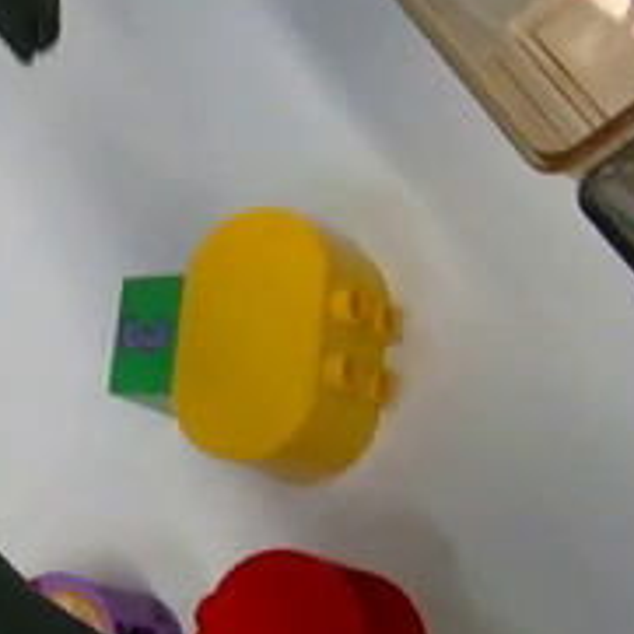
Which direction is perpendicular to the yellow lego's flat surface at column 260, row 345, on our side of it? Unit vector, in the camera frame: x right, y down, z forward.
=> x=-0.46, y=-0.26, z=-0.85
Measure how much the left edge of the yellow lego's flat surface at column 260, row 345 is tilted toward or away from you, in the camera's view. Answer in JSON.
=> {"direction": "away", "degrees": 30}
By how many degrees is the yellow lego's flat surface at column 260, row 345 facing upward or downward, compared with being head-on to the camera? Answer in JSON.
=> {"direction": "up", "degrees": 17}
